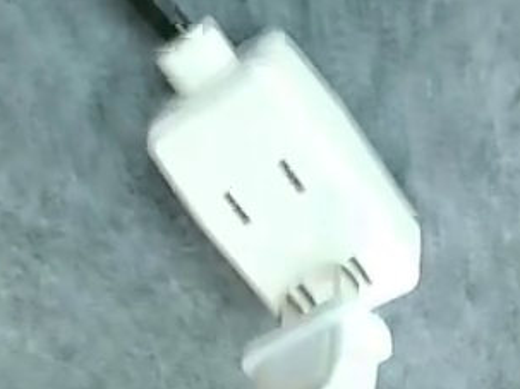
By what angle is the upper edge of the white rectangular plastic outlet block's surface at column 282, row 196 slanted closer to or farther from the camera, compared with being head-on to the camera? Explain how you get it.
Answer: Normal (right, down, forward): [-0.17, 0.37, -0.91]
Result: Closer by 22°
